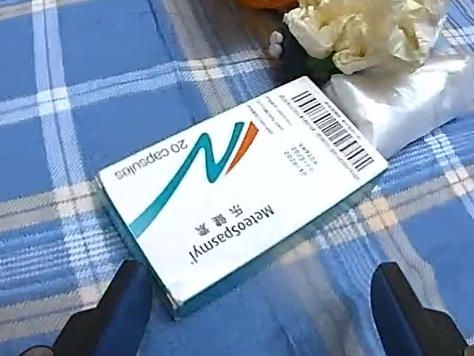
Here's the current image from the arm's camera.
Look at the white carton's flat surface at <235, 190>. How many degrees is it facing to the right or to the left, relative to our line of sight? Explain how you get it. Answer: Normal (right, down, forward): (0.12, -0.50, -0.86)
Result: 8 deg right.
